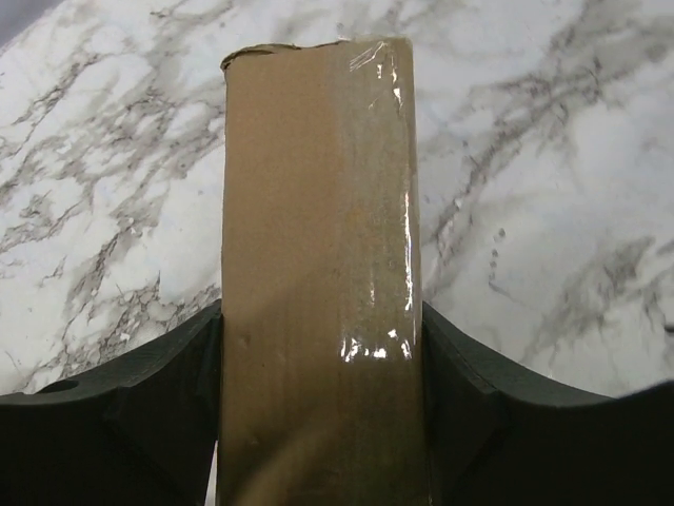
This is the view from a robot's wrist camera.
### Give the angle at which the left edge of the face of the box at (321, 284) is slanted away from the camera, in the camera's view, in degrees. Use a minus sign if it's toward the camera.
9

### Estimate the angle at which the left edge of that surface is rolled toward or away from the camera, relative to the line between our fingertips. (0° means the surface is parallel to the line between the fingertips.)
6 deg away from the camera

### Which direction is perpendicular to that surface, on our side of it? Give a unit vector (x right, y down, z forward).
(-0.11, -0.17, -0.98)

